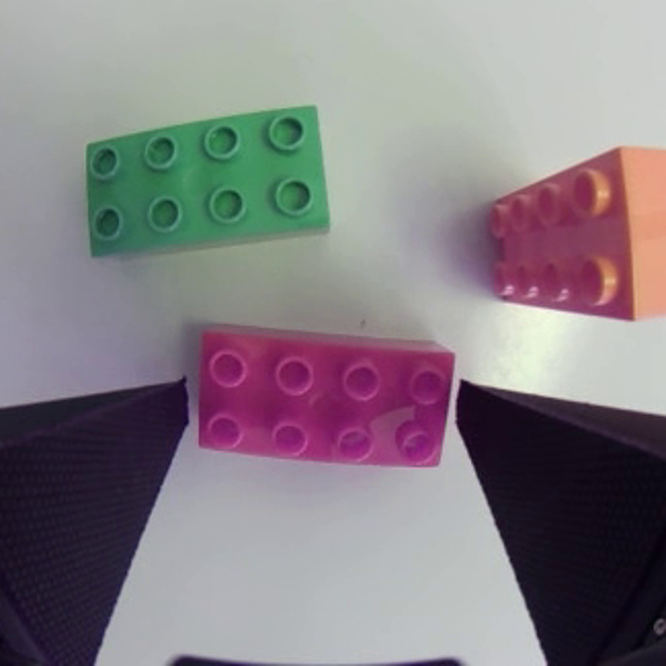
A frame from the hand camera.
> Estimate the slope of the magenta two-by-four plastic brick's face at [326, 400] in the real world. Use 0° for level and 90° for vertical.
1°.
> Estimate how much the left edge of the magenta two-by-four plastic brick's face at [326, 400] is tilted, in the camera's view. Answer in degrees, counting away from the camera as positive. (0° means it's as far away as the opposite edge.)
0
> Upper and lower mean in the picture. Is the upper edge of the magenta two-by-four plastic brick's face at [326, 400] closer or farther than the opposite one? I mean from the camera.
Closer.
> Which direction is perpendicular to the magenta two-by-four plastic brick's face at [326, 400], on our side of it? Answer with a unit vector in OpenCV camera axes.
(0.02, 0.10, -0.99)
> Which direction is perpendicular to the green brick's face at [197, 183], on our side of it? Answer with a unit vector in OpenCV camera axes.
(0.02, 0.10, -0.99)
